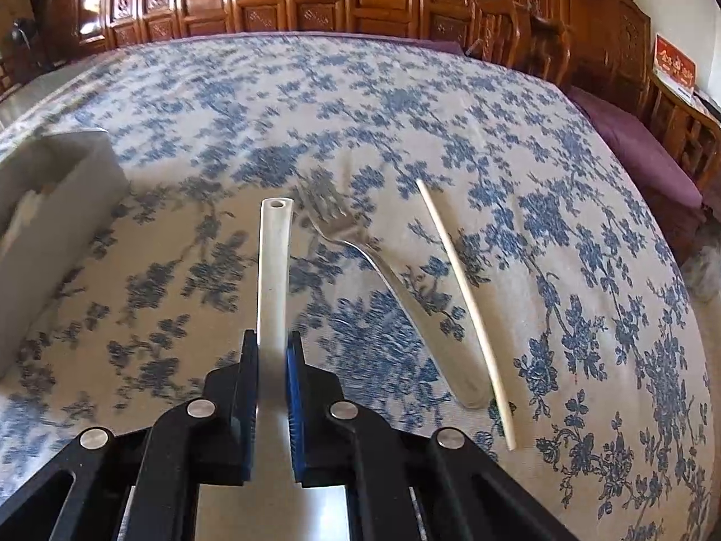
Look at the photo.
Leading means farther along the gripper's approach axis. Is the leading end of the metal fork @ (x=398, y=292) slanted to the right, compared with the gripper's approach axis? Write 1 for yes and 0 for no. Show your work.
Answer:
Ends: upper (x=304, y=181); lower (x=483, y=409)
Axis, lower to upper (right, down, forward): x=-0.53, y=-0.68, z=0.50
Fingers: x=-0.25, y=-0.29, z=0.92
Result: 0
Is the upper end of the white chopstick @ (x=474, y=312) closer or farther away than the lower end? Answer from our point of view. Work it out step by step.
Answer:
Ends: upper (x=416, y=179); lower (x=512, y=450)
Axis, lower to upper (right, down, forward): x=-0.17, y=-0.78, z=0.61
Result: farther away
